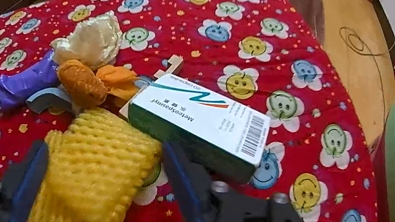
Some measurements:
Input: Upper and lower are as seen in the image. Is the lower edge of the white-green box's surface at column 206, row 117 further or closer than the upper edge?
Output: Closer.
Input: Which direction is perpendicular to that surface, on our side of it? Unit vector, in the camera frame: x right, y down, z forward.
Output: (0.23, -0.76, -0.61)
